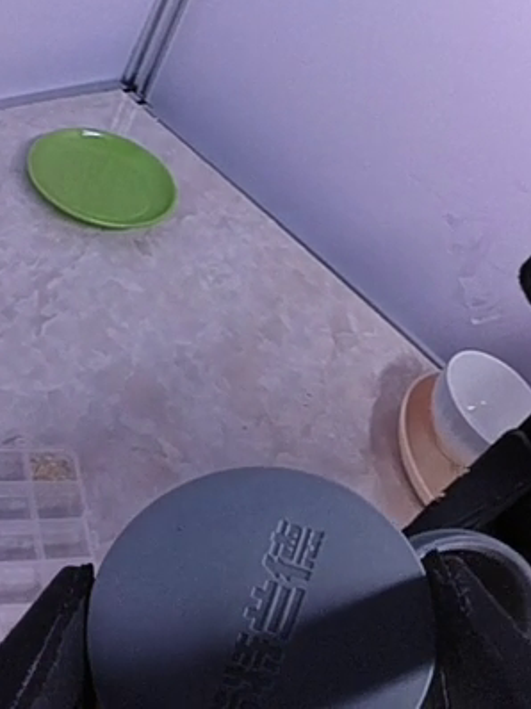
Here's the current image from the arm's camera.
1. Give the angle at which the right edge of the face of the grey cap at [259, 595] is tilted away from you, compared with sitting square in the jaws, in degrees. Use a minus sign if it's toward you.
5
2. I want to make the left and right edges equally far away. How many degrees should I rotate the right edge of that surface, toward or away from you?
turn it toward me by 5°
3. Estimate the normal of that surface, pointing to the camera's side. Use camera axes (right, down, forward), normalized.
(0.09, -0.47, -0.88)
